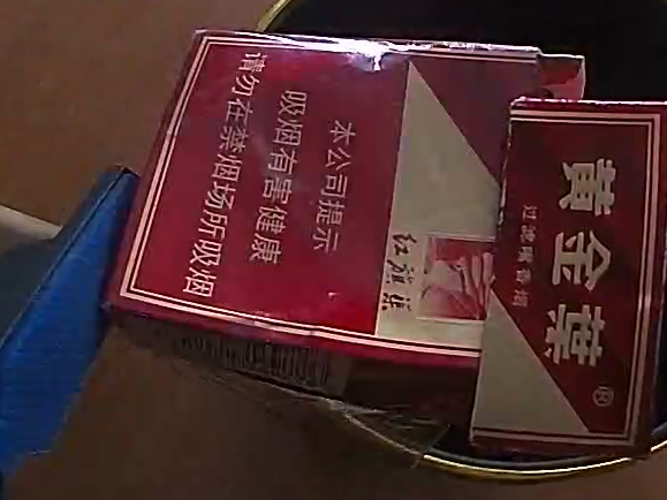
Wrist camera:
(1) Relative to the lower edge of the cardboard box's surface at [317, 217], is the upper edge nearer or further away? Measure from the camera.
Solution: Further away.
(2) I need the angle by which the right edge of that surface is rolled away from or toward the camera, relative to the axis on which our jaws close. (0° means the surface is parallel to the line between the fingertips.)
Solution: 1 deg toward.
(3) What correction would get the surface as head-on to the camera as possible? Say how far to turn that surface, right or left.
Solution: Turn it 6 deg right.
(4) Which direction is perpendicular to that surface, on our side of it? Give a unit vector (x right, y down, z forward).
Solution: (-0.08, -0.30, -0.95)
